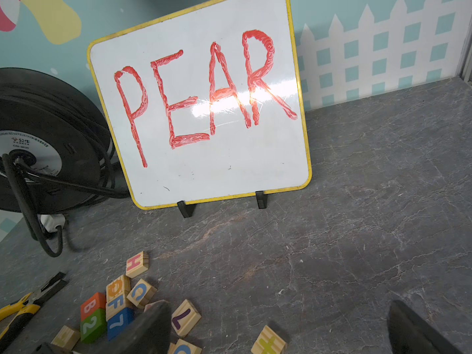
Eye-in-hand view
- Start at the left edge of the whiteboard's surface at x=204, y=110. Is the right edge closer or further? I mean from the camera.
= closer
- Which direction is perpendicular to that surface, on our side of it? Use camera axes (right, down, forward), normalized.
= x=-0.35, y=0.21, z=-0.91
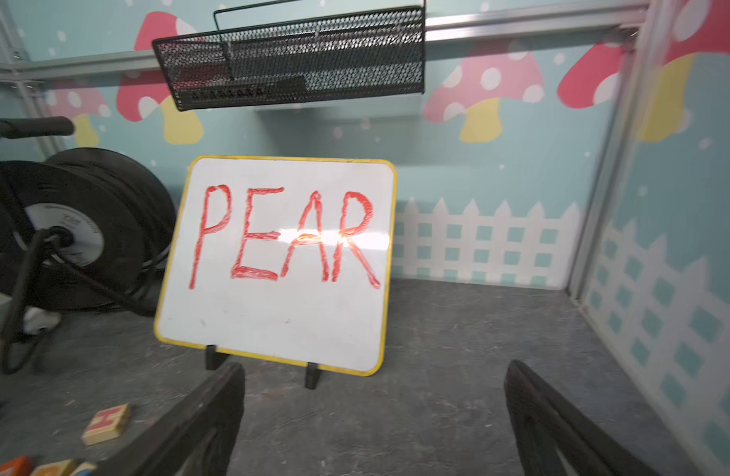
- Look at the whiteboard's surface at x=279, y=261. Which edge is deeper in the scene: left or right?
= the left edge
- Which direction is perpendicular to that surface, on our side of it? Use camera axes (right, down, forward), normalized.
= x=-0.19, y=-0.17, z=-0.97
